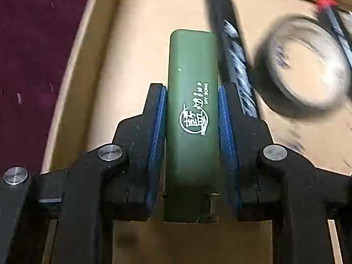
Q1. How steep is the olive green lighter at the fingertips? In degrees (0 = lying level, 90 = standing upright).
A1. 2 degrees.

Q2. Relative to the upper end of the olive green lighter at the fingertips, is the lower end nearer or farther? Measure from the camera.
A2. Nearer.

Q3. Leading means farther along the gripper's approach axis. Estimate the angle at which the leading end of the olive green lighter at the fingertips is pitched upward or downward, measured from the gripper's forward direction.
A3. Up by 42 degrees.

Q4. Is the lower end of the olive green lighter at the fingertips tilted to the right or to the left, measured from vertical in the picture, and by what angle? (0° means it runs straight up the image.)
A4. Left by 1 degree.

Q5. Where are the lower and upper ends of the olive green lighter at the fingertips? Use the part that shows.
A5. (x=191, y=222) and (x=194, y=29)

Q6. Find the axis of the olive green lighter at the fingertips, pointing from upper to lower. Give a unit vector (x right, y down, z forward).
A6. [-0.04, 0.98, -0.20]

